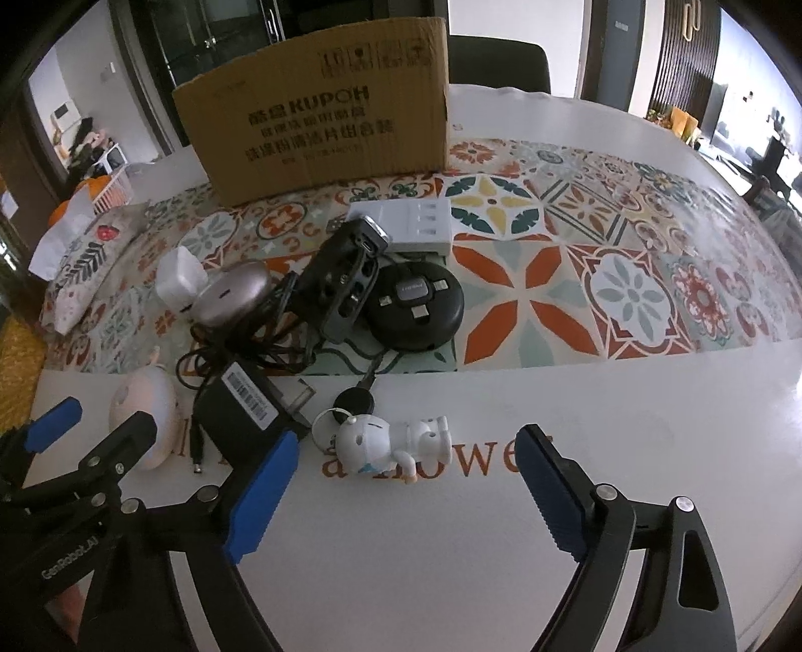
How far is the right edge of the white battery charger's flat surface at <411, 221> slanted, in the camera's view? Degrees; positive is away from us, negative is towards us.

-7

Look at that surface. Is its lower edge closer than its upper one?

Yes.

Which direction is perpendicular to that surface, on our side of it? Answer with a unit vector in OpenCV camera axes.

(-0.10, -0.50, -0.86)

